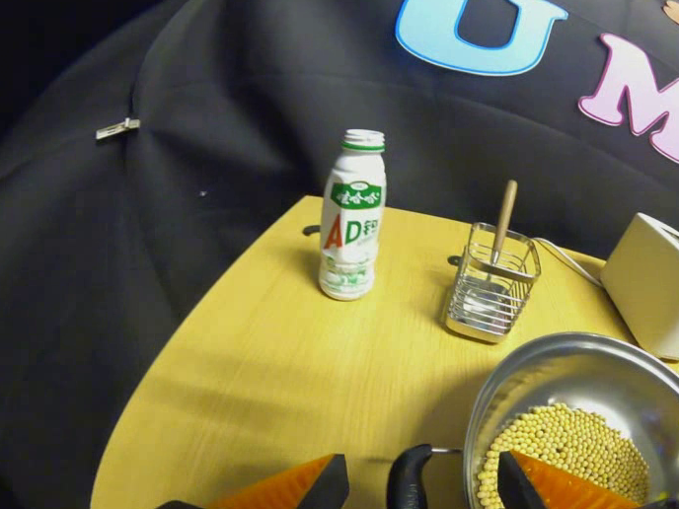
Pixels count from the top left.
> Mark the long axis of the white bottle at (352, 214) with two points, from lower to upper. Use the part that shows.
(345, 300) and (365, 129)
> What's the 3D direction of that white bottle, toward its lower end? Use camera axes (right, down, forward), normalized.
(-0.05, 0.94, 0.34)
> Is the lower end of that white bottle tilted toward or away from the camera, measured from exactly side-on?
Away from the camera
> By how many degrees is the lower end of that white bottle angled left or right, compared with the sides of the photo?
Left by 7 degrees
